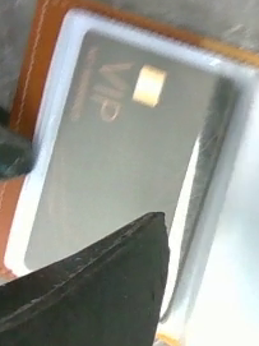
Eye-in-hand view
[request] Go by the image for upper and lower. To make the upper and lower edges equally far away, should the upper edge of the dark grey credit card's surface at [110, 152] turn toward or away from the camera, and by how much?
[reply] turn it 4 deg away from the camera
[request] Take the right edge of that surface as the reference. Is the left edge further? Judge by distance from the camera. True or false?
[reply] true
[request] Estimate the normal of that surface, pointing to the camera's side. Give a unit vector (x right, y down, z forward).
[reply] (-0.42, 0.09, -0.90)
